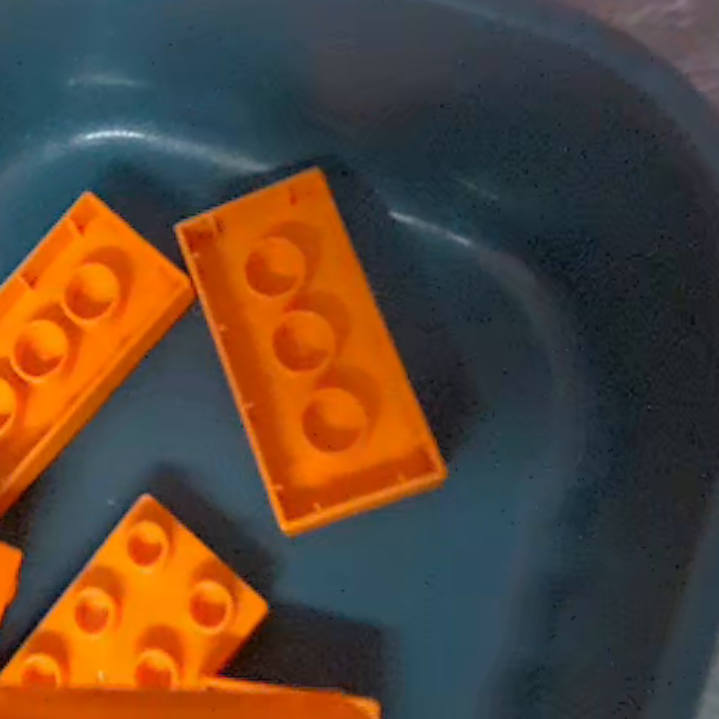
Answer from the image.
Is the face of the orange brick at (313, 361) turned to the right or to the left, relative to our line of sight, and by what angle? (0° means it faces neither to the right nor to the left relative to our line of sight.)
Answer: To the left by 6°
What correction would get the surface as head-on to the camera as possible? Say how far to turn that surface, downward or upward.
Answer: Turn it downward by 11°
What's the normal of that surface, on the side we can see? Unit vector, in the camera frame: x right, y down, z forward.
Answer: (-0.06, -0.19, -0.98)
